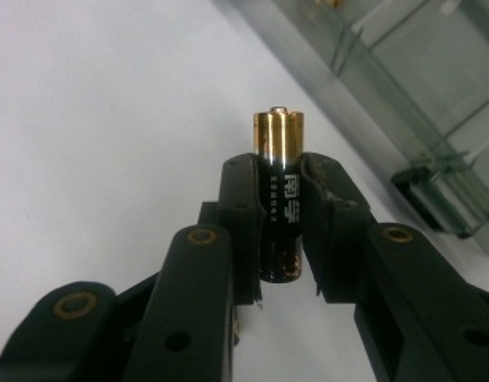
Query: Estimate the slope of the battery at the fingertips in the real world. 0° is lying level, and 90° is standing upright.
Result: 8°
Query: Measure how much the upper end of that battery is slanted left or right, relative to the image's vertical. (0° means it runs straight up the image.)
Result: left by 2°
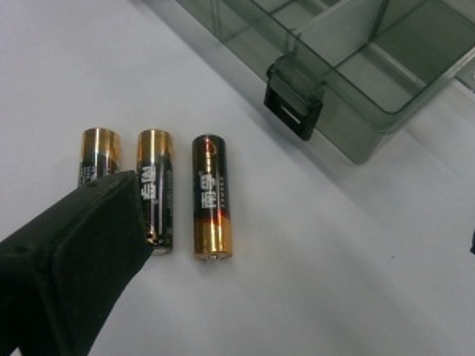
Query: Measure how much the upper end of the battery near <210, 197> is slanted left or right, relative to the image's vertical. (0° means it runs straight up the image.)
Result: left by 3°
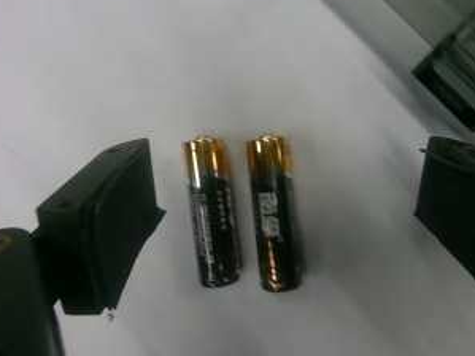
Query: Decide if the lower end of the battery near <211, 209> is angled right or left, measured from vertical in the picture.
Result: right
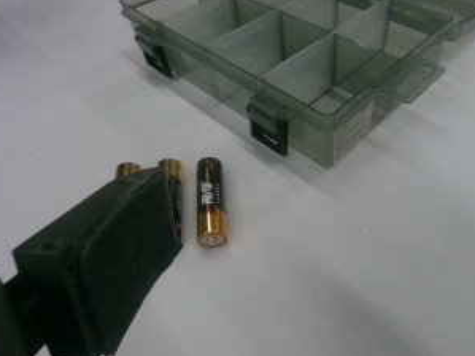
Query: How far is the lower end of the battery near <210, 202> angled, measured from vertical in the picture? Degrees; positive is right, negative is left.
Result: 2
